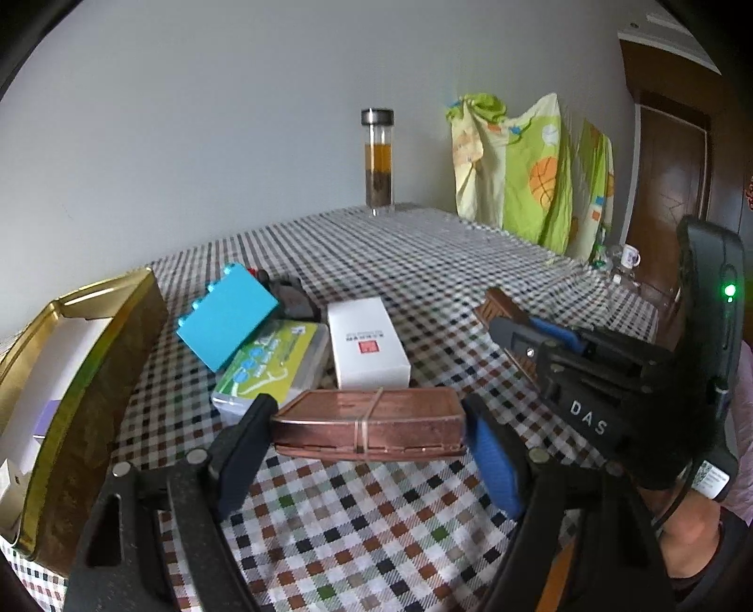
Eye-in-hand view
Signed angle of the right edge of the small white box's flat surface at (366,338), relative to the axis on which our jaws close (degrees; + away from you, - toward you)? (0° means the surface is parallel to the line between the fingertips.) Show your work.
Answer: Normal (right, down, forward): (0.01, -0.85, -0.53)
Line between the fingertips: (1.00, 0.01, 0.04)
Result: -1
